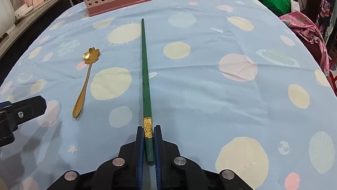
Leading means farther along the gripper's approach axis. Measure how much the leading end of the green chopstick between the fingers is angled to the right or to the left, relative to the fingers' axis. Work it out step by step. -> Ends: upper (142, 18); lower (150, 165)
Axis, lower to upper (right, down, forward): [-0.13, -0.78, 0.61]
Fingers: [-0.12, -0.27, 0.96]
Result: left by 4 deg
